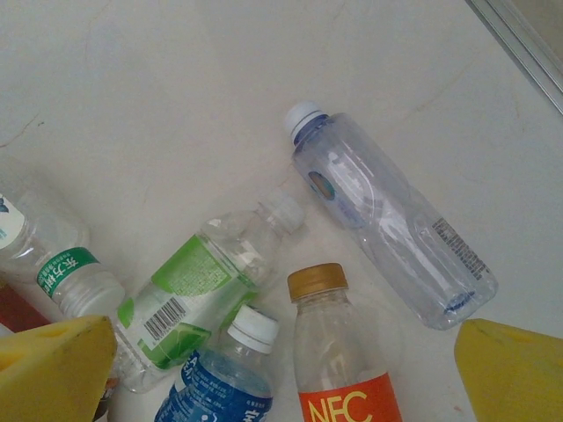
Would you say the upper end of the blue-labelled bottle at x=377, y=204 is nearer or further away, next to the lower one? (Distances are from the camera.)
further away
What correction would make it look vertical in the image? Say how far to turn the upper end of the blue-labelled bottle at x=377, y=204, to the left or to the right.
turn it 38 deg right
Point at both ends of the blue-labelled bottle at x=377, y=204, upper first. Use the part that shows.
x=297, y=103 and x=466, y=317
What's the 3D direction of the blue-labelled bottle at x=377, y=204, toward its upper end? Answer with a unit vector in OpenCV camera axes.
[-0.55, -0.79, 0.27]
